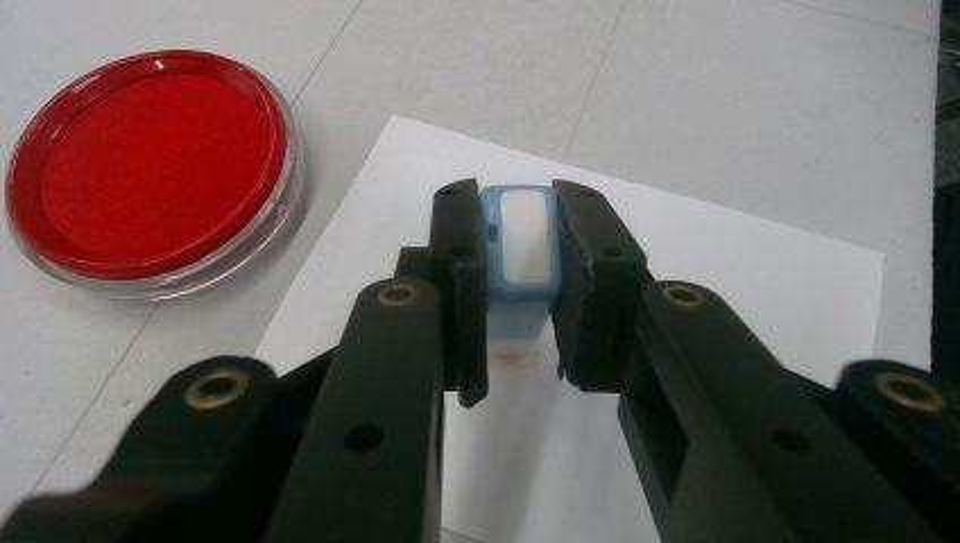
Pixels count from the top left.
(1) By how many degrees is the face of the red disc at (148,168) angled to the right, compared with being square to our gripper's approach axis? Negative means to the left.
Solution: 0
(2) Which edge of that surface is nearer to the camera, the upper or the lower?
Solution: lower
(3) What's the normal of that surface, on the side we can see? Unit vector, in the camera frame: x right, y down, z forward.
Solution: [0.00, -0.37, -0.93]
